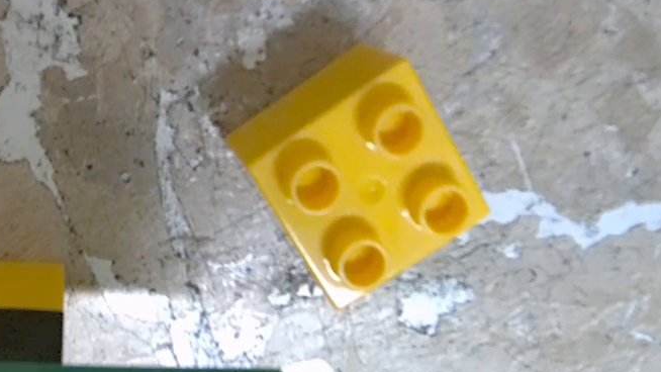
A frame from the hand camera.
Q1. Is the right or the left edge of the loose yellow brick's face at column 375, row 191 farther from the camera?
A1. The right edge

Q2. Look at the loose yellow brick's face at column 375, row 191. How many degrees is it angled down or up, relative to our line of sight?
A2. 18° down

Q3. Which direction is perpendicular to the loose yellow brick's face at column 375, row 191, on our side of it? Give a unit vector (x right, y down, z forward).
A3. [0.34, 0.27, -0.90]

